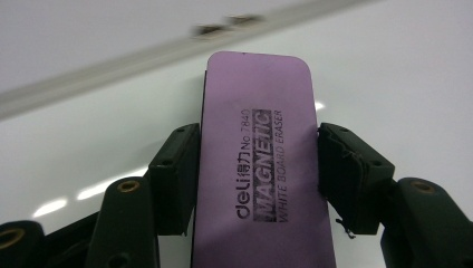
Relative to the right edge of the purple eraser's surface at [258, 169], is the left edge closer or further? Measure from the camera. Closer.
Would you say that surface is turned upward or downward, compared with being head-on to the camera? Upward.
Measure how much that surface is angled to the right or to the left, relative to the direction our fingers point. To the right by 8°.
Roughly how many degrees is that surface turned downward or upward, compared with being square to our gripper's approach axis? Upward by 42°.
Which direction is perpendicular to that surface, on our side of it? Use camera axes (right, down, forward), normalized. [0.10, -0.41, -0.91]
